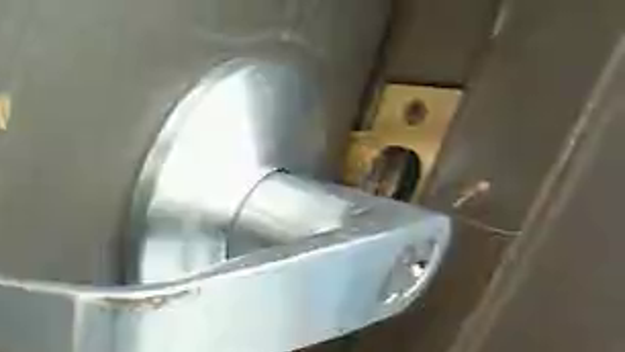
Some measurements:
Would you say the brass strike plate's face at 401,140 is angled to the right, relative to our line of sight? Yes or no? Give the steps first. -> Normal (right, down, forward): (-0.74, -0.06, -0.67)
Result: no
